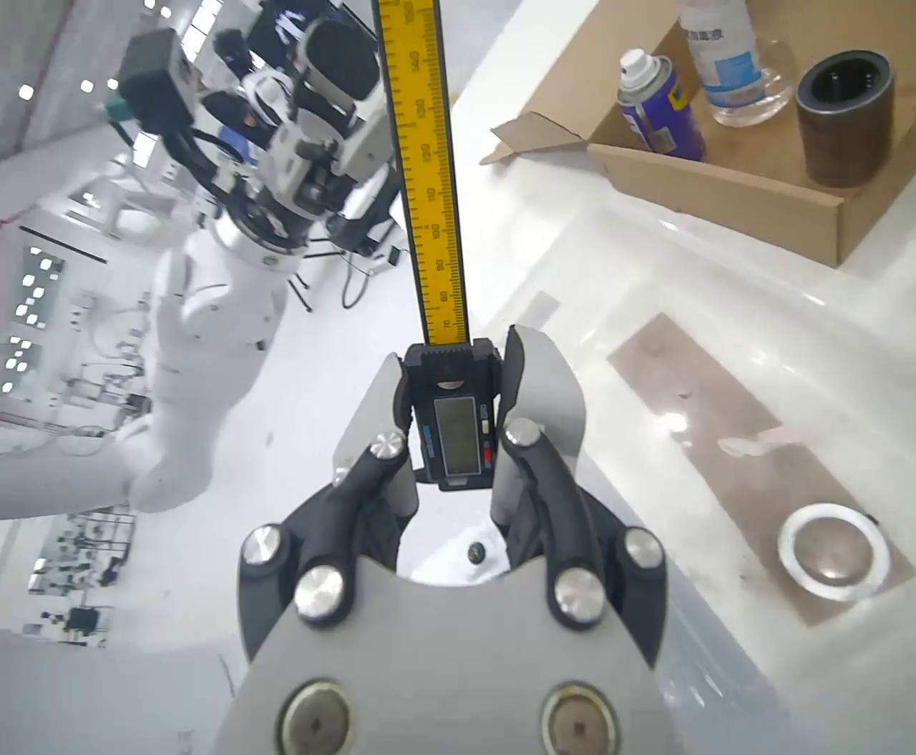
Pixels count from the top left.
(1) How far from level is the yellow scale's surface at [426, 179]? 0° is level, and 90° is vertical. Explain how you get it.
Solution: Normal (right, down, forward): [0.02, 0.55, -0.83]
Up: [-0.72, -0.26, -0.64]
Result: 68°
